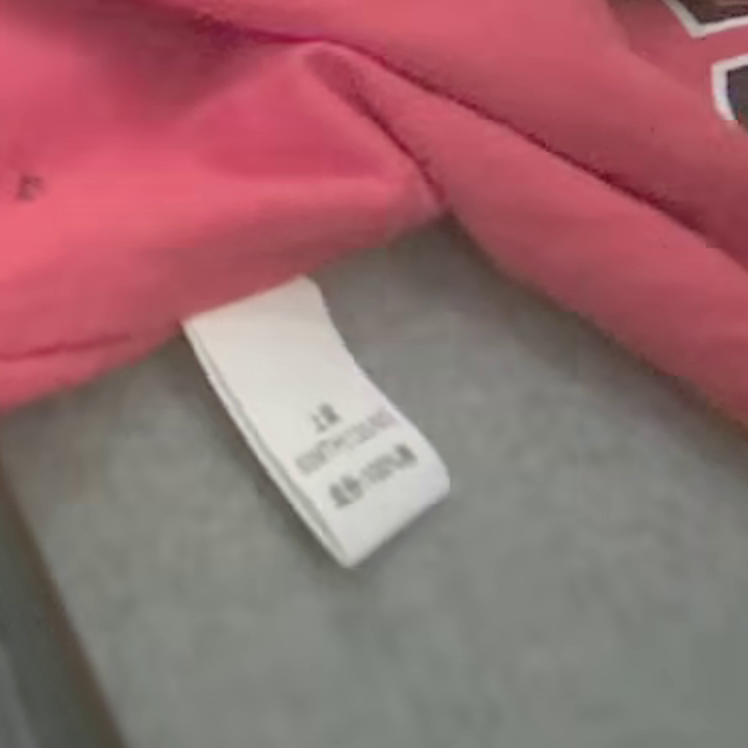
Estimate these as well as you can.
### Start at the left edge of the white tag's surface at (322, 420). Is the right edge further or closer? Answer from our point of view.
Further.

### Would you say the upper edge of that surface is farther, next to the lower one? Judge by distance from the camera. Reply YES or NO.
YES

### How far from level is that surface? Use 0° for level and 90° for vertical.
4 degrees.

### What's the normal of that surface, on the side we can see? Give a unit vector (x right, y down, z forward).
x=0.59, y=-0.47, z=-0.66

